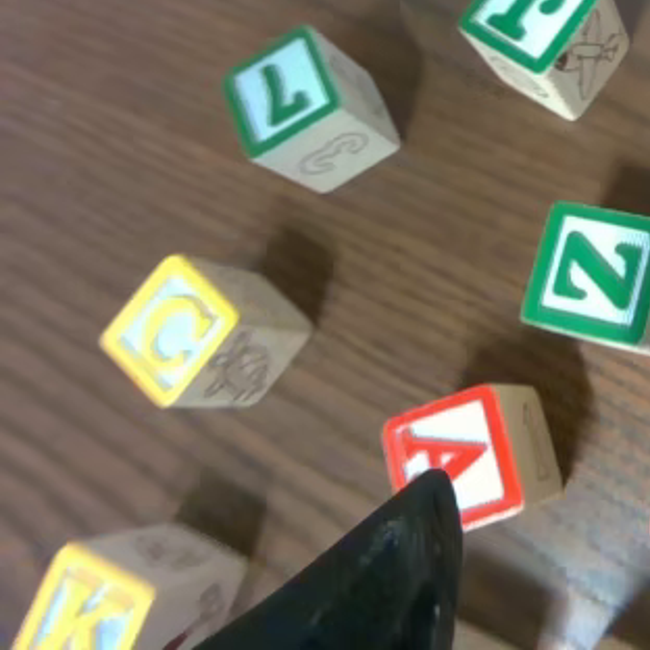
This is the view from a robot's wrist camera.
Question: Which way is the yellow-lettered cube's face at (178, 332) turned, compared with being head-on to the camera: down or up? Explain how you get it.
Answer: Normal (right, down, forward): [-0.58, -0.12, -0.81]
Result: Up

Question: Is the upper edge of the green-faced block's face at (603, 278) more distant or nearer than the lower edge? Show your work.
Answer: Normal (right, down, forward): [-0.59, -0.13, -0.80]
Result: More distant

